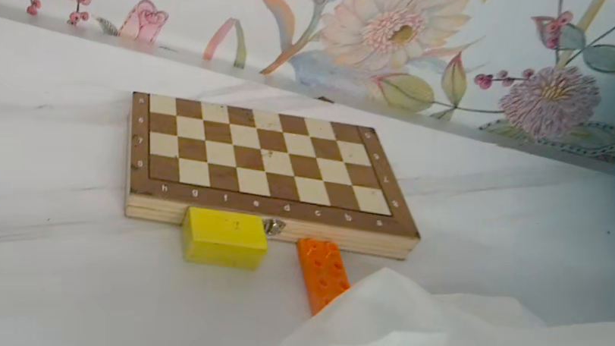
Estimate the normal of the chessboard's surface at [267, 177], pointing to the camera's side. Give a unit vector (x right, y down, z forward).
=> (0.39, -0.65, -0.66)
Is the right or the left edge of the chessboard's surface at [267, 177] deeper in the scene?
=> Right.
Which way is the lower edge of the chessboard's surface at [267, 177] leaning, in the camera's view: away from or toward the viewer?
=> Toward.
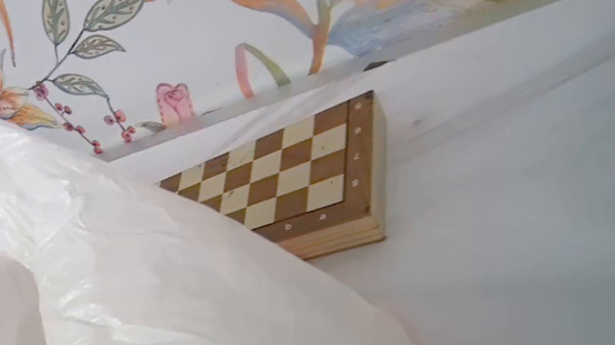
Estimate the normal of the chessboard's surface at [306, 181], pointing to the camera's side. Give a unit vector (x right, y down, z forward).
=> (-0.39, -0.66, -0.65)
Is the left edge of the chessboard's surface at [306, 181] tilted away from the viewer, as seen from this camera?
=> Yep.
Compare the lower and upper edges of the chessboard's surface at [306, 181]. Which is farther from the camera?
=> Upper.
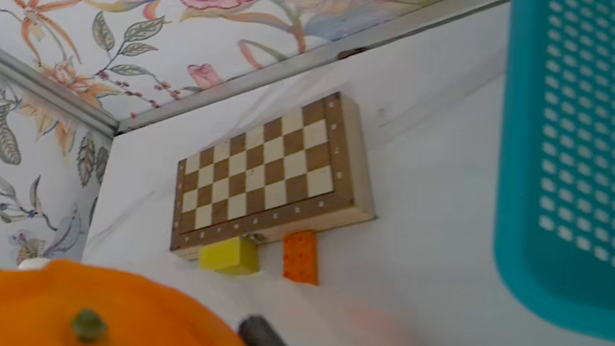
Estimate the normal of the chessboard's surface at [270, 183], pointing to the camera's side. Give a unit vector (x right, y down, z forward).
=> (-0.57, -0.37, -0.73)
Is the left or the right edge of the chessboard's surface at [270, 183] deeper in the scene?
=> Left.
